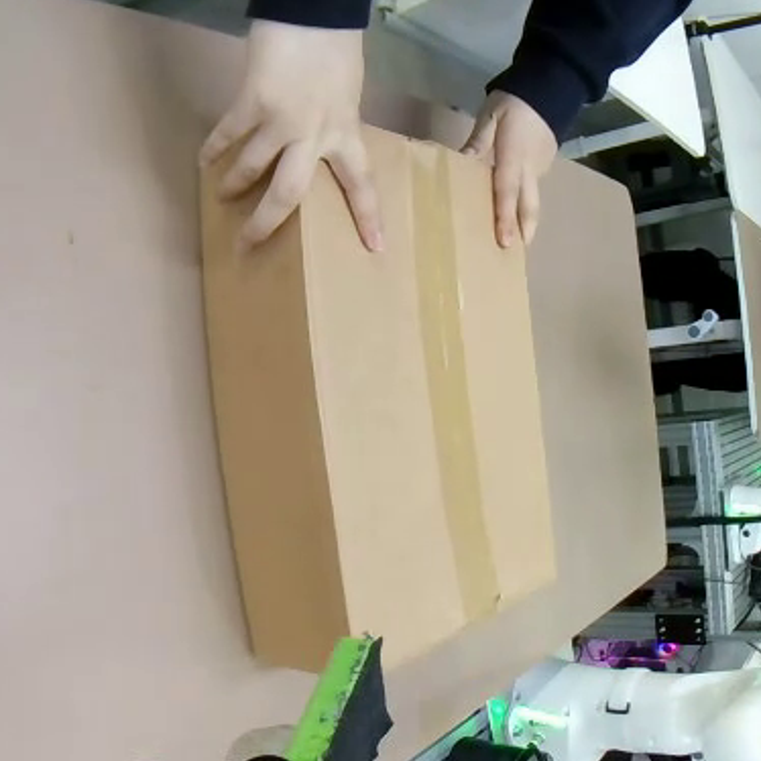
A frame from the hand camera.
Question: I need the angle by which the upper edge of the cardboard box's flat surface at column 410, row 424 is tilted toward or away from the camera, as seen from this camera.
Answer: away by 7°

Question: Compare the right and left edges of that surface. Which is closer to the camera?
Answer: left

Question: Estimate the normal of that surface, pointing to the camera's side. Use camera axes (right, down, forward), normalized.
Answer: [0.73, -0.12, -0.68]

